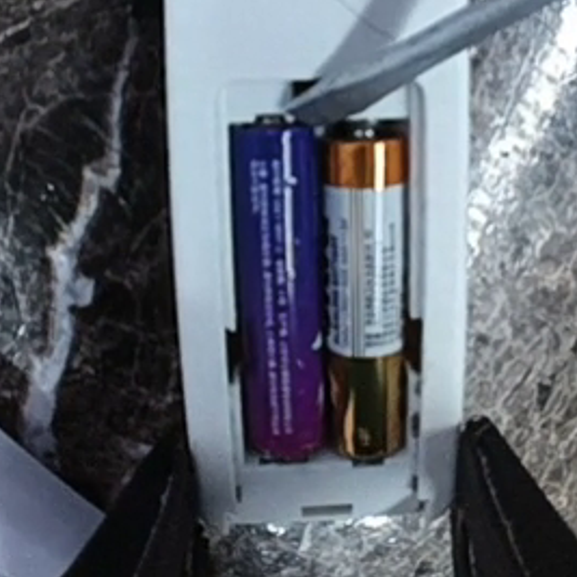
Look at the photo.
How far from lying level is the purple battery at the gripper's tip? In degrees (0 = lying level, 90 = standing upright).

2 degrees

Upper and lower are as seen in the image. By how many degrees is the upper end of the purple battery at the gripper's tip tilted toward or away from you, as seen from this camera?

22 degrees toward

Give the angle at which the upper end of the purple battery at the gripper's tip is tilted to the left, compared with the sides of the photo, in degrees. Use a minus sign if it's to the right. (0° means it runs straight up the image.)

3

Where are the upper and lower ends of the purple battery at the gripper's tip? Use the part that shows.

(273, 118) and (288, 460)

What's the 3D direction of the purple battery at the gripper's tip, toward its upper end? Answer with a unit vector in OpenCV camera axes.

(-0.04, -0.94, -0.35)

